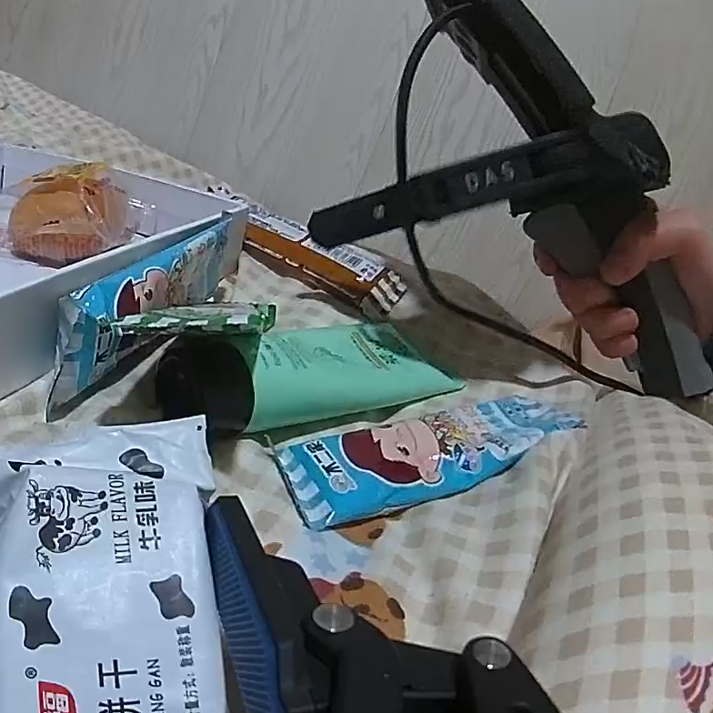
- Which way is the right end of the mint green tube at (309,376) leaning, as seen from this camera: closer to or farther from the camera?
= farther
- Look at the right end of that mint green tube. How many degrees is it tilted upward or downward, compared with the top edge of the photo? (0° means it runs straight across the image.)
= up by 6°
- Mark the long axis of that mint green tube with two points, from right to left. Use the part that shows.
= (460,361) and (155,390)
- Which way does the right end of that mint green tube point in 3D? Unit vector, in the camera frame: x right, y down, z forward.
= [0.67, -0.05, 0.74]
